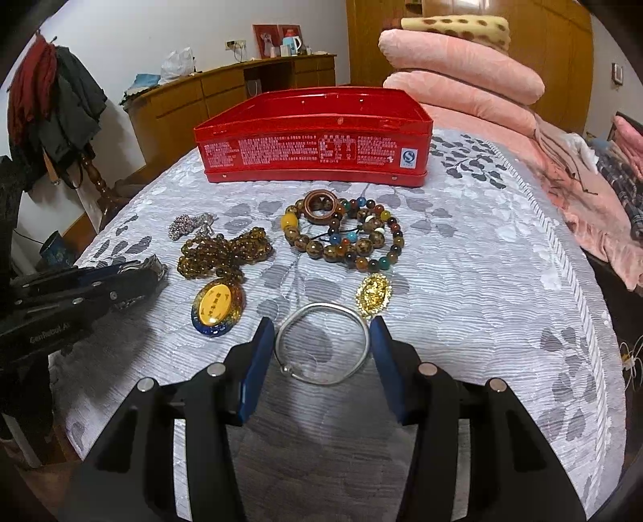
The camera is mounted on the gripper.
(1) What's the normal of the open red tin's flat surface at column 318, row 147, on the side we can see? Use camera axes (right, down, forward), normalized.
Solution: x=-0.17, y=0.72, z=-0.67
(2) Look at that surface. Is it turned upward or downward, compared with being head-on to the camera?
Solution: down
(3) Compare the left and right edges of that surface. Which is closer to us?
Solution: right
